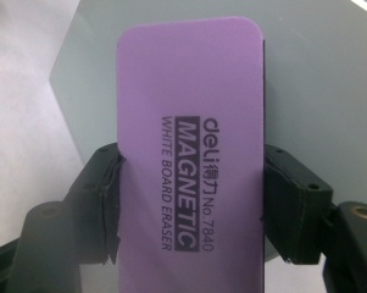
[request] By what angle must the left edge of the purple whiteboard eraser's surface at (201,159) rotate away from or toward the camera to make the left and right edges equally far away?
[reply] Turn it toward the camera by 5°
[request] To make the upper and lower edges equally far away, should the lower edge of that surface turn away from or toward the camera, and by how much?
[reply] Turn it toward the camera by 3°
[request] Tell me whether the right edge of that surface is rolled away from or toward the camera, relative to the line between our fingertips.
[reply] Toward
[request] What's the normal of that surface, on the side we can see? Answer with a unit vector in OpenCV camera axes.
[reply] x=-0.15, y=0.00, z=-0.99
